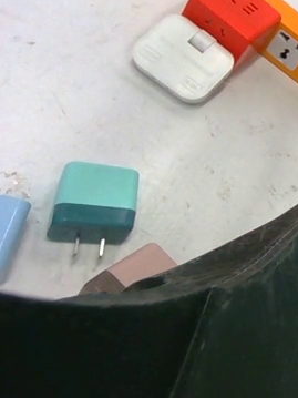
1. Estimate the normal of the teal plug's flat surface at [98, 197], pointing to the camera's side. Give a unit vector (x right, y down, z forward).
x=0.23, y=-0.50, z=-0.83
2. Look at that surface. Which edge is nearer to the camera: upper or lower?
The lower edge
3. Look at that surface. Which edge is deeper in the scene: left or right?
The right edge
